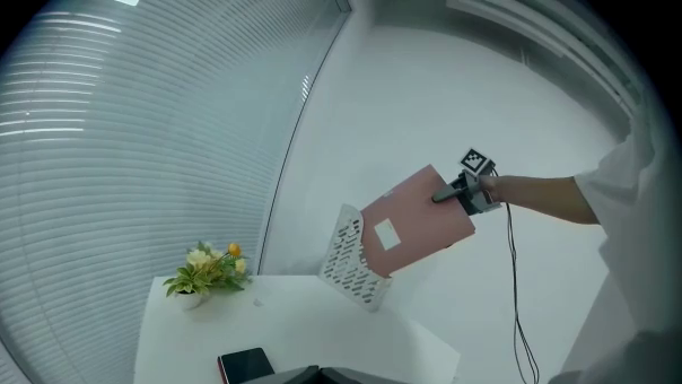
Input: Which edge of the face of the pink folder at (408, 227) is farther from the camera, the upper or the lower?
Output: Upper
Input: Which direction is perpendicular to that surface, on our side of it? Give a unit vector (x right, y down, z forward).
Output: x=-0.53, y=-0.35, z=-0.77
